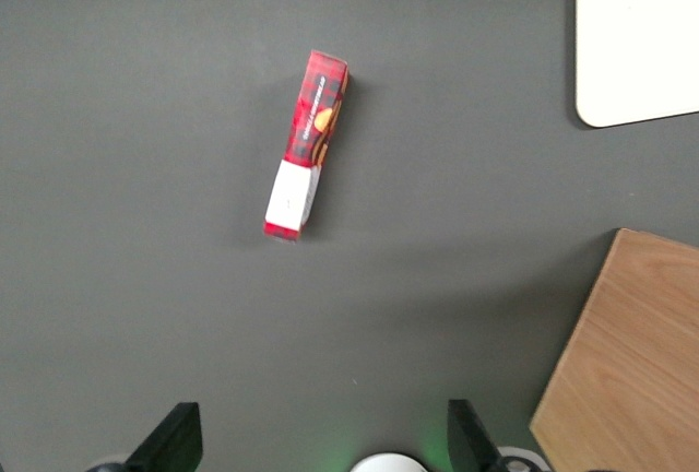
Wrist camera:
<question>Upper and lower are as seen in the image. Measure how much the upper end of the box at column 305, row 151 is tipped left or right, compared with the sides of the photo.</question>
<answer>16 deg right</answer>
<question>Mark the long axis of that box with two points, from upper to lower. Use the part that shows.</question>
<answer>column 333, row 57 and column 279, row 238</answer>
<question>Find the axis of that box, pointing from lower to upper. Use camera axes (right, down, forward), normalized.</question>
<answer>[0.31, -0.93, -0.18]</answer>
